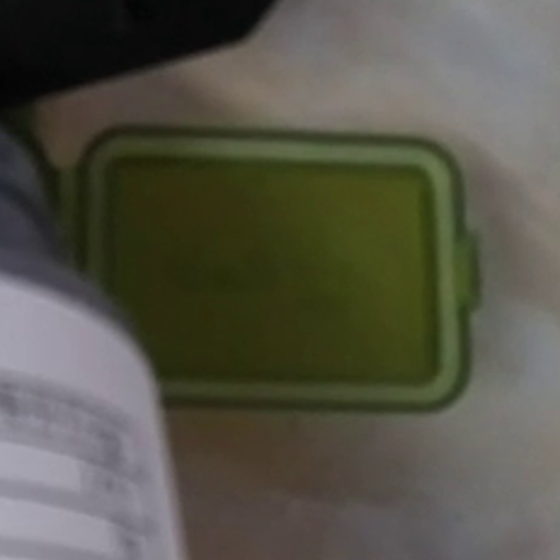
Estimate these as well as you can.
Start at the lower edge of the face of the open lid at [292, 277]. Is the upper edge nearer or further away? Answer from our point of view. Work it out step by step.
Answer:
Normal (right, down, forward): x=0.23, y=-0.20, z=-0.95
Result: further away
